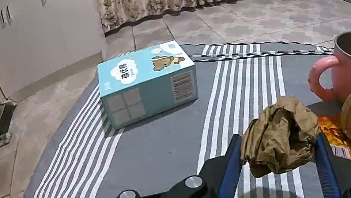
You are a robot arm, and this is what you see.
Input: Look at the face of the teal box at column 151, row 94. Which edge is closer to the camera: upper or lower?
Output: upper
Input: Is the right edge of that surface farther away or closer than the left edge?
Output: farther away
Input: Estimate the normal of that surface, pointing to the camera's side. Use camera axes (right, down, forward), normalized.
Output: (0.33, 0.50, -0.80)
